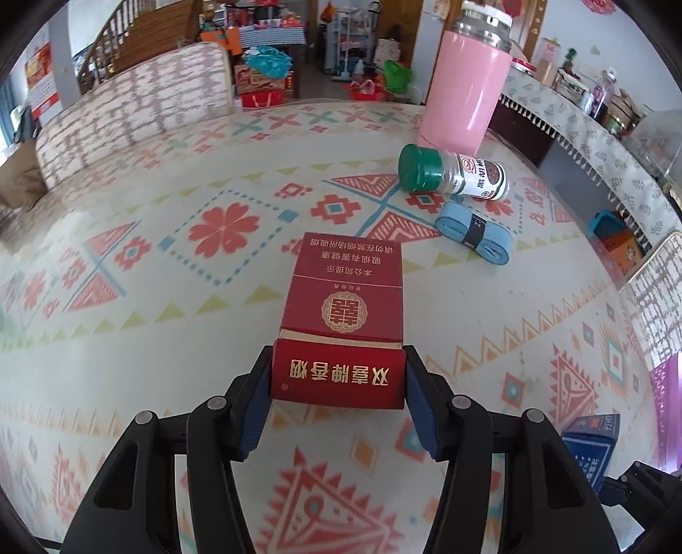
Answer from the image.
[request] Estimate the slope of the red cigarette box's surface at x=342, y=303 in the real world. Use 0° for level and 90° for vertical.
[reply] 4°.
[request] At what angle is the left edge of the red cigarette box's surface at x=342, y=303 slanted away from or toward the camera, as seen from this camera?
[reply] 4° toward.
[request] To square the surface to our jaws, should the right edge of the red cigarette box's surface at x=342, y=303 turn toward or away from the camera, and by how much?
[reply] Turn it 2° toward the camera.
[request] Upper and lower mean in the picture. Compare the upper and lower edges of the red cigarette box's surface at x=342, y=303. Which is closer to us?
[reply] Lower.
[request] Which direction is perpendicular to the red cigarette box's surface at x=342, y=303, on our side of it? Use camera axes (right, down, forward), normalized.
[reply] (0.05, -0.60, -0.80)
